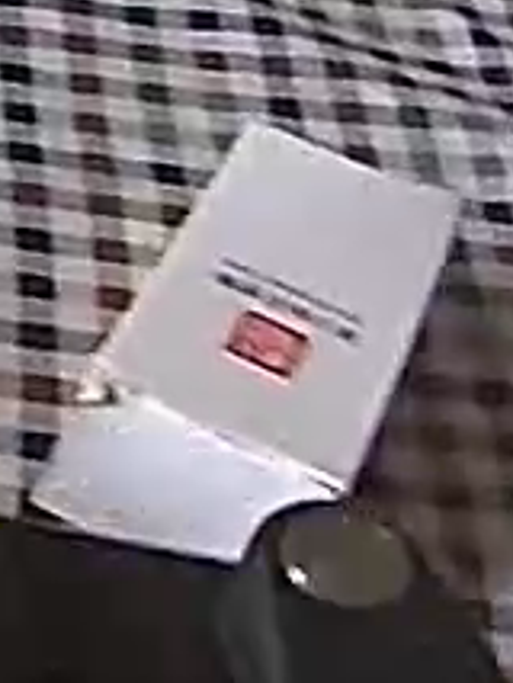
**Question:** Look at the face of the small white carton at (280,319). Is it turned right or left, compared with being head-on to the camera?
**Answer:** Right.

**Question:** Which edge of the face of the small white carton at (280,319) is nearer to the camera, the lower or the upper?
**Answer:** Lower.

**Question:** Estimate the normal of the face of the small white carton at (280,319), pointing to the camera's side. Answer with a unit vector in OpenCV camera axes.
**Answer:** [0.33, -0.74, -0.59]

